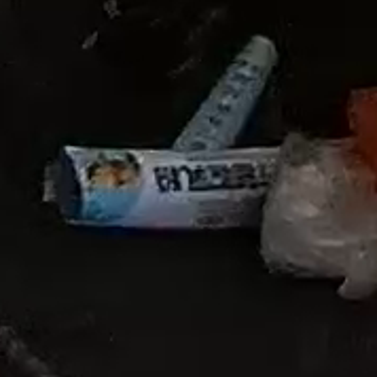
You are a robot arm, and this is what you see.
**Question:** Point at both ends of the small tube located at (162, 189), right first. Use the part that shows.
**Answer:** (279, 190) and (45, 185)

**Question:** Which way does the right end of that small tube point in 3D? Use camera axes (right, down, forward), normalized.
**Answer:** x=0.86, y=0.00, z=0.51

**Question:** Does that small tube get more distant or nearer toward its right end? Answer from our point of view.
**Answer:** more distant

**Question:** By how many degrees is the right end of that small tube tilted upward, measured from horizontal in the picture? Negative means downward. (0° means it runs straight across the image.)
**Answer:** -1

